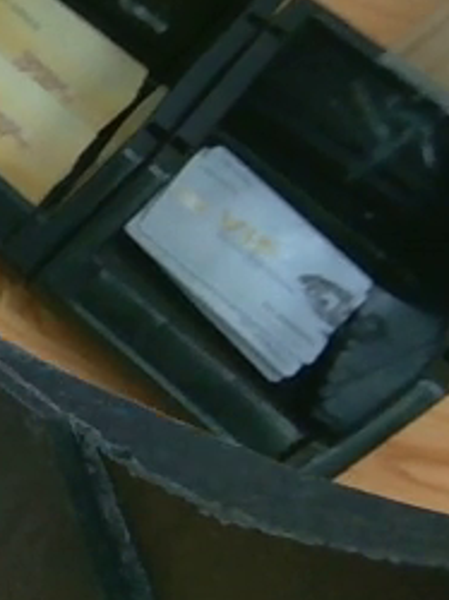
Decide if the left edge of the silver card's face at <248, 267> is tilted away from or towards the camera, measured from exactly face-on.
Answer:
Towards the camera.
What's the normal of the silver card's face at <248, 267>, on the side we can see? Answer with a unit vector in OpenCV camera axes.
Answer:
[0.56, -0.42, -0.72]
